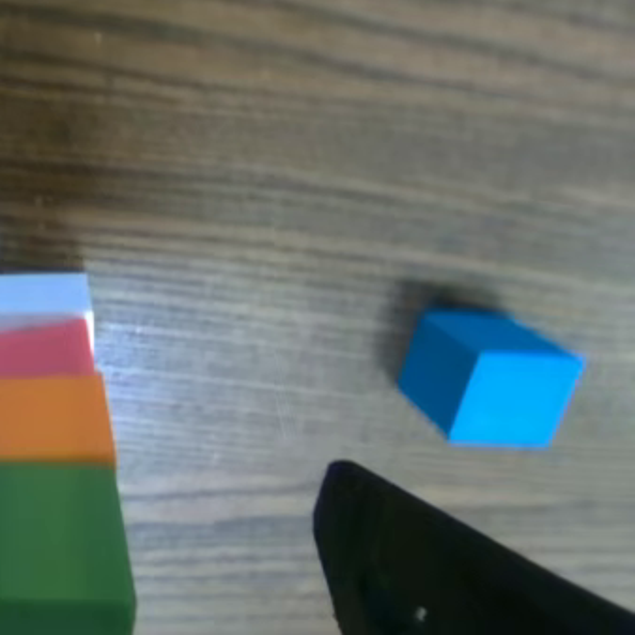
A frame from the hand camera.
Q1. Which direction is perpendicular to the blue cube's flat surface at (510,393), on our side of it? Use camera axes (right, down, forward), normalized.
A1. x=0.36, y=0.38, z=-0.85

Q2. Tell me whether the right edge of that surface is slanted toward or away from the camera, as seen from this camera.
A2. Away.

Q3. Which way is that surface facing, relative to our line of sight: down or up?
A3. Down.

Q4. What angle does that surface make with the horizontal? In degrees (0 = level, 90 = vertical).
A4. 2°.

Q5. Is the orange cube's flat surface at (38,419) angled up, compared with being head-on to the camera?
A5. Yes.

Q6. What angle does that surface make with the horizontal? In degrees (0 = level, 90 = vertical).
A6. 88°.

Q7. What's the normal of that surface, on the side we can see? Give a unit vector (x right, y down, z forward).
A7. x=0.15, y=-0.90, z=-0.40

